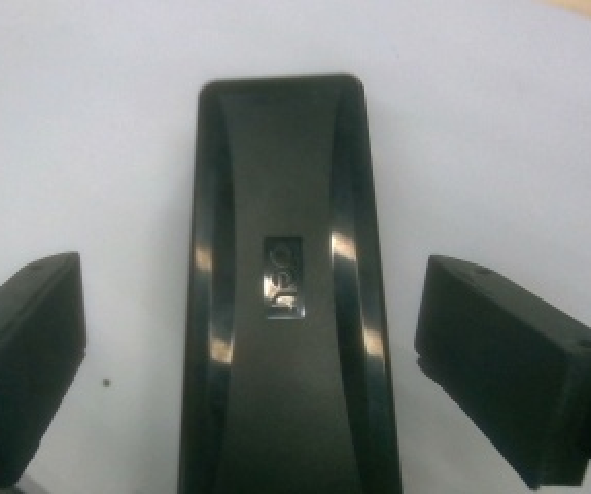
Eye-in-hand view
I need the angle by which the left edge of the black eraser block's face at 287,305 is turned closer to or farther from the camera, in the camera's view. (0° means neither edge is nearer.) 3 deg closer
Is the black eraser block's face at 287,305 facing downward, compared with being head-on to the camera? No
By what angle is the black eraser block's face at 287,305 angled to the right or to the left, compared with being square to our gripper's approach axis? 9 deg left
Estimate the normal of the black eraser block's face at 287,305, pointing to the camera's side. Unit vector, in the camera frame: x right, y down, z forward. [0.06, -0.33, -0.94]
